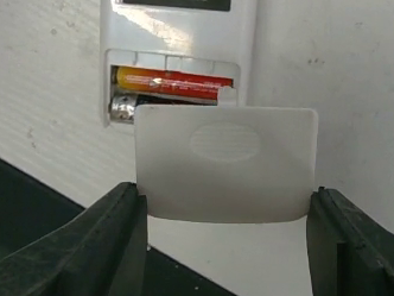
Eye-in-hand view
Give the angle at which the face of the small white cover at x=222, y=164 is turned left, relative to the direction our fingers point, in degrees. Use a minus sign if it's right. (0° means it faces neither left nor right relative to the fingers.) 0
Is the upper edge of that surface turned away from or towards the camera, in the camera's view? Towards the camera
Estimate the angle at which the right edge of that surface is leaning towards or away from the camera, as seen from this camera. 1° towards the camera
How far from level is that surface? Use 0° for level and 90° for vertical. 5°
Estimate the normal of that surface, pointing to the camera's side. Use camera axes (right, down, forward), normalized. (-0.07, 0.34, -0.94)
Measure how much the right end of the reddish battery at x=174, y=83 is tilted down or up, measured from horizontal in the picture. 6° down
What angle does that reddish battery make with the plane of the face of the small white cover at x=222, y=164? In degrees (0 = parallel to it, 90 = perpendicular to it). 6°
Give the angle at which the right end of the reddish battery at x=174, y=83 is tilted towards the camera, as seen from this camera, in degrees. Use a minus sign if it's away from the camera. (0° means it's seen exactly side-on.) 11
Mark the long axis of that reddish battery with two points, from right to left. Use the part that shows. x=231, y=90 and x=115, y=77
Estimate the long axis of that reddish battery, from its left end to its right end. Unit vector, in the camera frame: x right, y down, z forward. (0.98, 0.12, -0.13)
